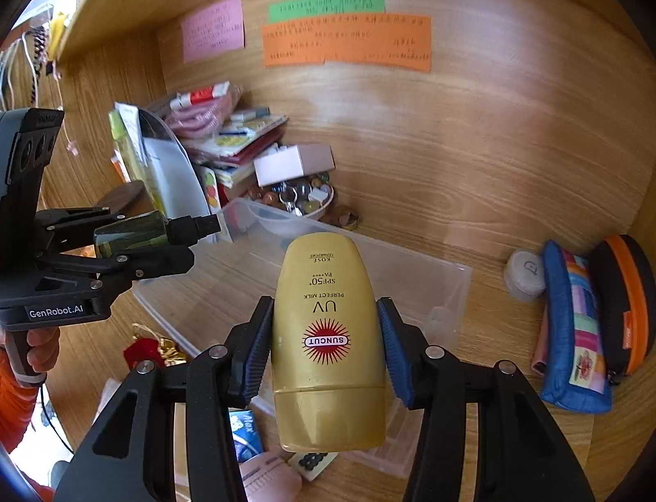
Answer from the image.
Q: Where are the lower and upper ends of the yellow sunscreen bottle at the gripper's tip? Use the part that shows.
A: <333, 451> and <323, 232>
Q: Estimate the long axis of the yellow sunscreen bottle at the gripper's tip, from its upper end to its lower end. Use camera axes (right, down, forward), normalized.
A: [0.05, 0.78, -0.63]
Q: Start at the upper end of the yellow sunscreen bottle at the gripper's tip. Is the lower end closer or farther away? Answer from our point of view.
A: Closer.
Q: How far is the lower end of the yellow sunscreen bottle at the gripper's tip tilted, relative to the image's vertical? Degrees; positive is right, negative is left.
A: 3
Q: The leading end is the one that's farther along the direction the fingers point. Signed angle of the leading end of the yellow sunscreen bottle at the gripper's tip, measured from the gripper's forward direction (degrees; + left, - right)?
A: 2
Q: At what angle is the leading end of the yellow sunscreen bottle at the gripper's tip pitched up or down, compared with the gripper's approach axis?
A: 34 degrees up.
